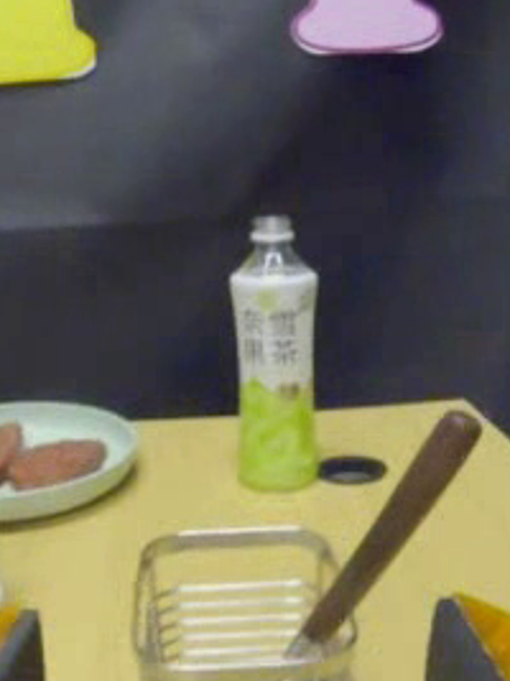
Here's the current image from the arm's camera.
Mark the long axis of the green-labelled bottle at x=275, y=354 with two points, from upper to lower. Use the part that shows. x=272, y=217 and x=278, y=491
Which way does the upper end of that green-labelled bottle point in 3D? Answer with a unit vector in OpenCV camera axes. [-0.02, -0.98, -0.20]
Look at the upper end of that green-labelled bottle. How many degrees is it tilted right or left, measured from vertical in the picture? Left by 1°.
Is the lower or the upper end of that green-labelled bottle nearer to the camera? The upper end.
